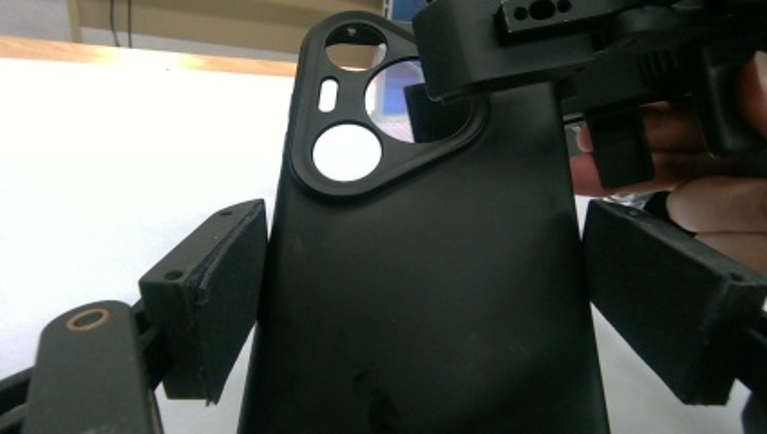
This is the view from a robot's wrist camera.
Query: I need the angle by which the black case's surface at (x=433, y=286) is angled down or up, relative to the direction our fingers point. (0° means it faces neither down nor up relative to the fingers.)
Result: Up by 35°.
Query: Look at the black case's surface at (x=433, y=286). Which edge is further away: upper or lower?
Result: Upper.
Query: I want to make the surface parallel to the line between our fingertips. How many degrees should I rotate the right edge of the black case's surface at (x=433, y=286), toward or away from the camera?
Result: Turn it toward the camera by 2°.
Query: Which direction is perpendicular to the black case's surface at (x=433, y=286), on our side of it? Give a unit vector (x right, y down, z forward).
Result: [0.03, -0.31, -0.95]
